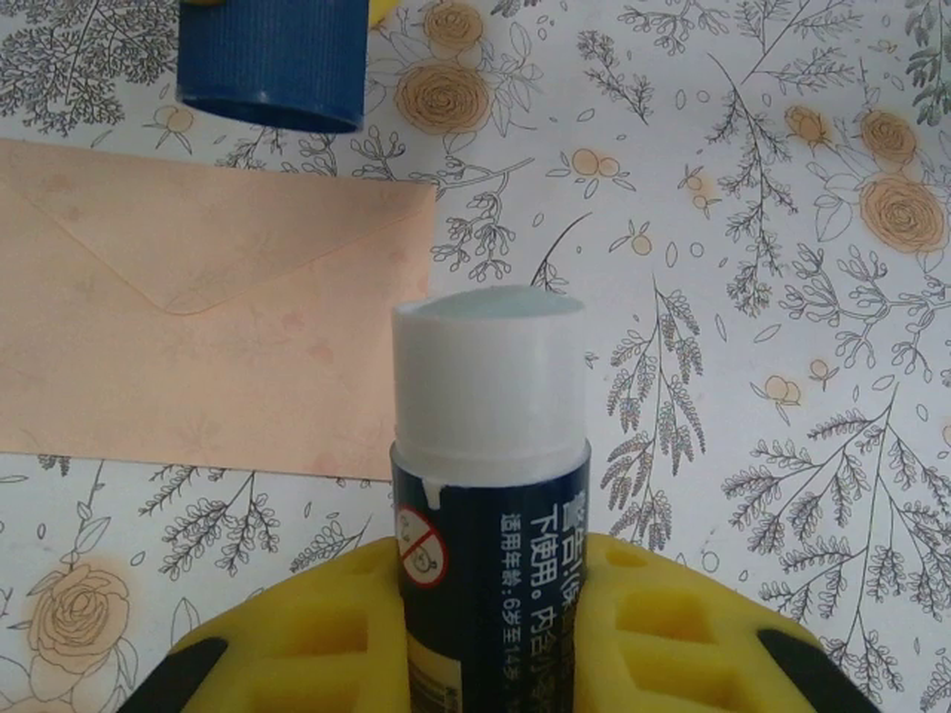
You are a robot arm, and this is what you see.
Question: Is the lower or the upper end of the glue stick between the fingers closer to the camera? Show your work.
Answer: Ends: upper (500, 287); lower (482, 712)
Axis, lower to upper (right, down, forward): [0.04, -0.99, -0.15]
Result: the upper end

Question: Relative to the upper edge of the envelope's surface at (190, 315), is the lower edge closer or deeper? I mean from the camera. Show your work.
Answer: Normal (right, down, forward): [0.09, -0.33, -0.94]
Result: closer

